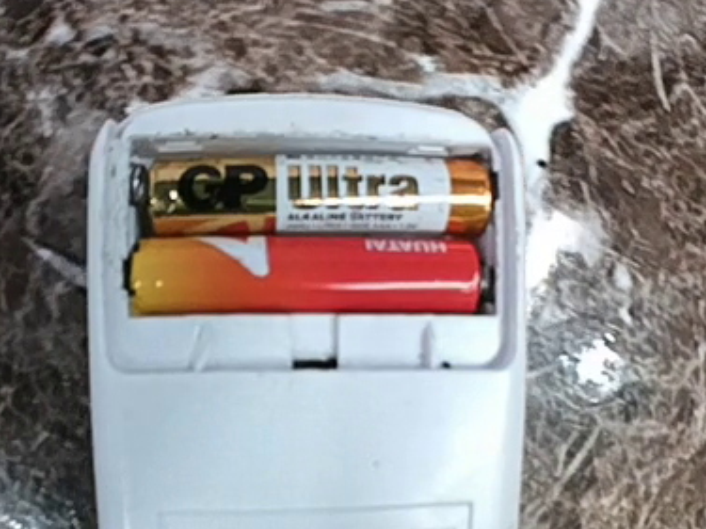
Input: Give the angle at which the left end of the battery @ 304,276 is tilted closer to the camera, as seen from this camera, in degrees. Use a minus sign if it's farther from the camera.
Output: 5
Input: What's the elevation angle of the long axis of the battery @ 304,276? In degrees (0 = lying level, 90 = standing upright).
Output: 2°
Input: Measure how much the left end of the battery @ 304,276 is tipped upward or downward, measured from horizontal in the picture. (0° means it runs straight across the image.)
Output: 1° down
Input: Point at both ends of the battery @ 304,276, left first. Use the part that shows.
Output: 128,281 and 481,276
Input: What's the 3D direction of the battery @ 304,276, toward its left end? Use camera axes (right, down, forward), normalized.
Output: (-0.99, 0.01, -0.16)
